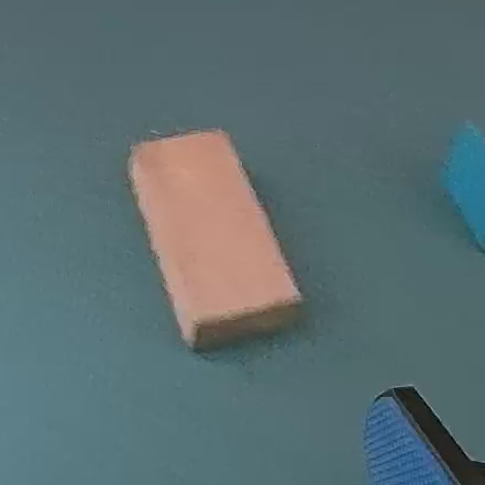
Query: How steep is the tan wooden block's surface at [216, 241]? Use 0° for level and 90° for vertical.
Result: 3 deg
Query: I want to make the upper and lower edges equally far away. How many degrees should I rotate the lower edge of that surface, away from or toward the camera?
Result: turn it away from the camera by 36 deg
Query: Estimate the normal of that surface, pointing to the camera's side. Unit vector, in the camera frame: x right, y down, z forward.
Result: (0.08, -0.59, -0.80)
